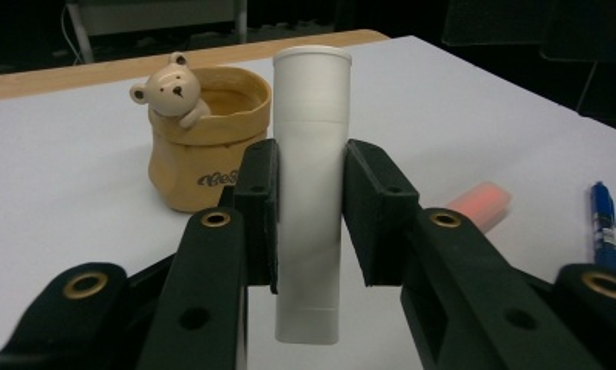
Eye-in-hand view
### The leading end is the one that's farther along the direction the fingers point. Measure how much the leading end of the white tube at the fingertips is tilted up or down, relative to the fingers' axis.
Up by 75°.

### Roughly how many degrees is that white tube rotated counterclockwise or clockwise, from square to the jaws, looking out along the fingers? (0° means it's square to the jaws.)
0°.

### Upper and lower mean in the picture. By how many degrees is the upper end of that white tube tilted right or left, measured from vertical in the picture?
Right by 1°.

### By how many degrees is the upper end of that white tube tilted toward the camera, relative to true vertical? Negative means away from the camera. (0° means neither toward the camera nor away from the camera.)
-38

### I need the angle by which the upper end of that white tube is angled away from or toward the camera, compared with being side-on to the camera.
Toward by 6°.

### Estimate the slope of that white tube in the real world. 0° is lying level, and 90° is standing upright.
50°.

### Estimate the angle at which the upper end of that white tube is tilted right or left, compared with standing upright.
Left by 14°.

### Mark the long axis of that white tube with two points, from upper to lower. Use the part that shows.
(312, 45) and (307, 344)

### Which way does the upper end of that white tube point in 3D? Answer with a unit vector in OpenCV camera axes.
[0.02, -1.00, -0.06]

